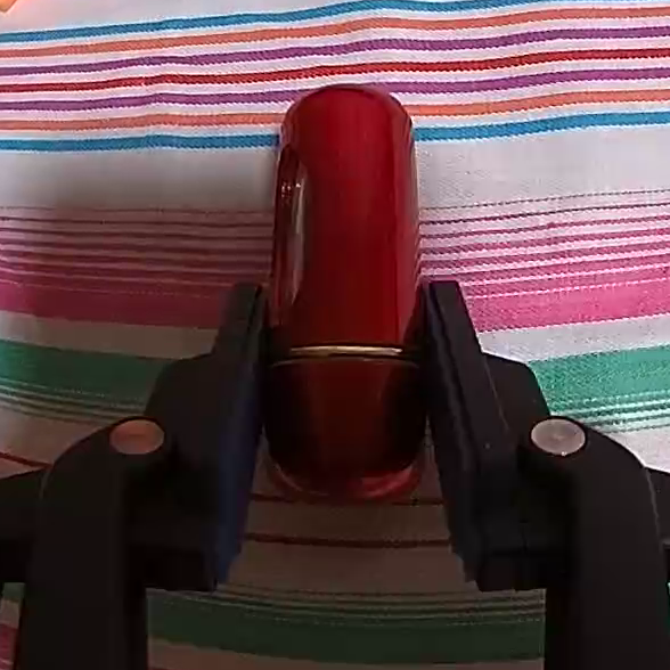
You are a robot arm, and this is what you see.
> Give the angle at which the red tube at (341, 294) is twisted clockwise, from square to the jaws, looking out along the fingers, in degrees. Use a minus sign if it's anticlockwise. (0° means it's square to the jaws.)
-2
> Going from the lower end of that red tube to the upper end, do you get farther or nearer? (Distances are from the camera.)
farther
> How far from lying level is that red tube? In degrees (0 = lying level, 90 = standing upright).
2°
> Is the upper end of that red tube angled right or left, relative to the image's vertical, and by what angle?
1° left
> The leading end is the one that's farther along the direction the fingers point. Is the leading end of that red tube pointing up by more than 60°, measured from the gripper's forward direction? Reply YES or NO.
NO
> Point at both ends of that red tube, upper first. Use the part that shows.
(336, 87) and (346, 500)
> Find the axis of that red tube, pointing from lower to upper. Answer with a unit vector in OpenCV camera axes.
(-0.02, -0.99, 0.17)
